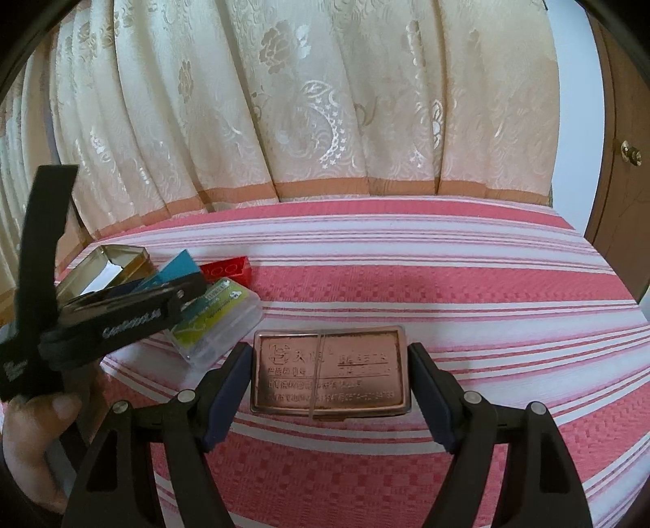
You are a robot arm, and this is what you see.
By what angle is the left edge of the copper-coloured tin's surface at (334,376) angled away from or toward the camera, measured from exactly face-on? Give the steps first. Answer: Normal (right, down, forward): x=-0.16, y=-0.62, z=-0.77
Result: 7° away
